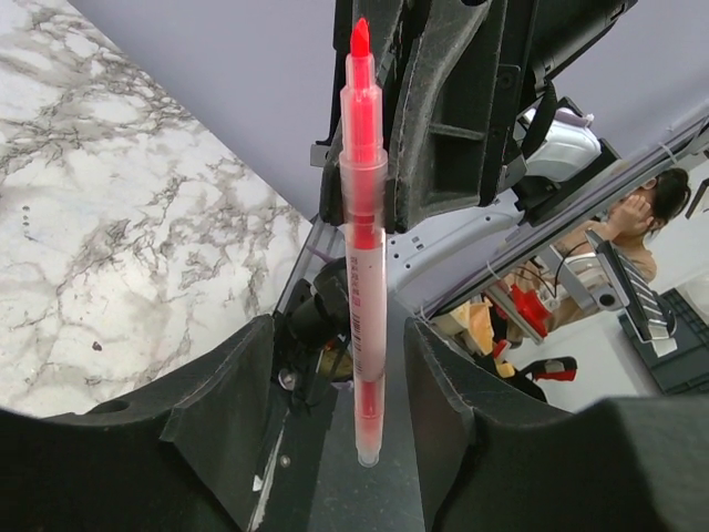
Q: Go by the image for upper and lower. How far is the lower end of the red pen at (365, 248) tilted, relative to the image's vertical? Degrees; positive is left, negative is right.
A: -2
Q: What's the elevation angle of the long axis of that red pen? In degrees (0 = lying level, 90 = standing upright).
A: 44 degrees.
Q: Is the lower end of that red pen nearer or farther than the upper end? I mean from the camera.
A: Farther.
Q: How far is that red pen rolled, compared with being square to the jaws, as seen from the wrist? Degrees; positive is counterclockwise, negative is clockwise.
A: 2
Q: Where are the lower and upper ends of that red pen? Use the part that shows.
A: (372, 466) and (358, 19)
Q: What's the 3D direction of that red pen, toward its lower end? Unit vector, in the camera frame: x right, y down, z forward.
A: (0.04, 0.80, 0.59)
